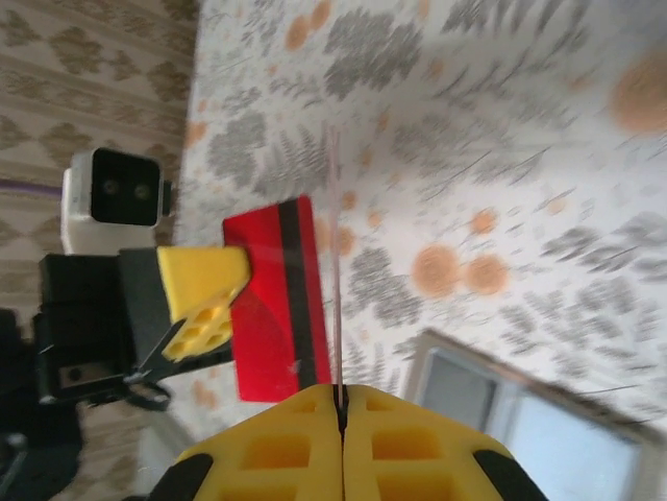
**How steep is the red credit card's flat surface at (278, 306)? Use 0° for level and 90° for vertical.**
16°

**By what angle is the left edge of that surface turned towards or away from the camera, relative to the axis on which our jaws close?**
away by 30°

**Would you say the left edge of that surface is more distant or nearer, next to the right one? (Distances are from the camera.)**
more distant

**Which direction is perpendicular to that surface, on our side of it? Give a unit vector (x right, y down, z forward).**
[-0.51, -0.04, -0.86]

